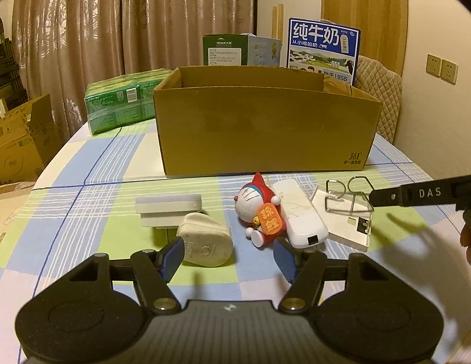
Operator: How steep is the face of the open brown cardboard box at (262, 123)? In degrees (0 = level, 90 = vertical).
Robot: 89°.
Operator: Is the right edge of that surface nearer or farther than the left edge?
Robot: Farther.
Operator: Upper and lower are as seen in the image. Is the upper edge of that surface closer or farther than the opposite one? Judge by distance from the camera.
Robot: Closer.
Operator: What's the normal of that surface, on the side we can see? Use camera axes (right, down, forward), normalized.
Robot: [0.11, 0.62, -0.78]
